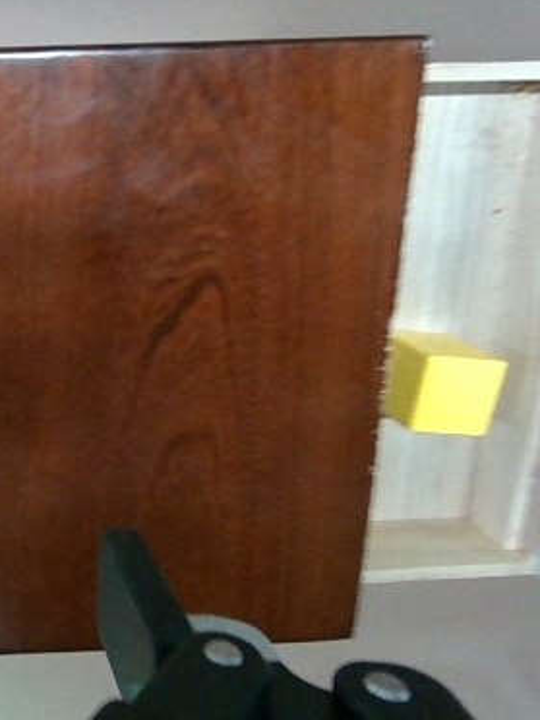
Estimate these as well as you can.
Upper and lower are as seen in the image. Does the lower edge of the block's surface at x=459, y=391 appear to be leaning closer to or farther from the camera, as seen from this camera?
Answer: farther from the camera
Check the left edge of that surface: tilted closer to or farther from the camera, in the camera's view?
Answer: closer to the camera
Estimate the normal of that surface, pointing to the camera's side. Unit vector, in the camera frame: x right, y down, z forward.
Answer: [0.41, 0.33, -0.85]
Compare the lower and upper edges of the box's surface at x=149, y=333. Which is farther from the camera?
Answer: the lower edge
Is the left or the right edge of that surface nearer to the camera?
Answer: the left edge
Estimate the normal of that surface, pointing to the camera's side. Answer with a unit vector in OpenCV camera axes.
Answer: [0.40, 0.35, -0.85]
